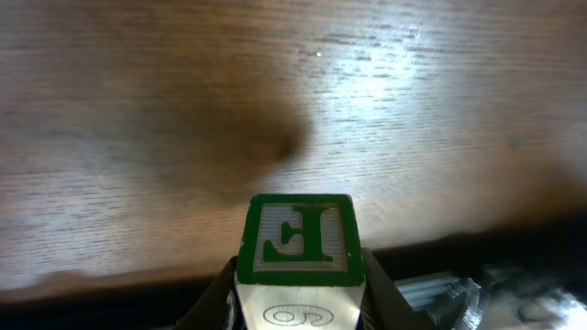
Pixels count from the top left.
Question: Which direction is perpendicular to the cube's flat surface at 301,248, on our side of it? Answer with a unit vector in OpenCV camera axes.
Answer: x=0.05, y=-0.73, z=-0.68

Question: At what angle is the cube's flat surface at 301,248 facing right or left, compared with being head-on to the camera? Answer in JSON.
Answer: {"direction": "right", "degrees": 5}

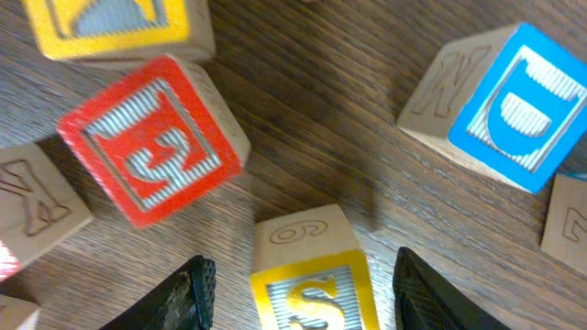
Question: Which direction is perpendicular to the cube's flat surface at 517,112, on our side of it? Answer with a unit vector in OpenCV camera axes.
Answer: x=0.04, y=0.23, z=-0.97

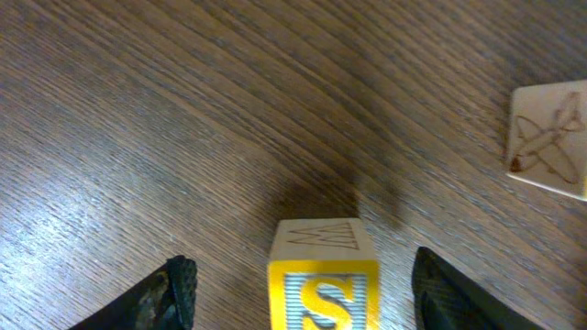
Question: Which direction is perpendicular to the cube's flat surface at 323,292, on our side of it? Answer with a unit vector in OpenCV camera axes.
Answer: x=-0.07, y=0.12, z=-0.99

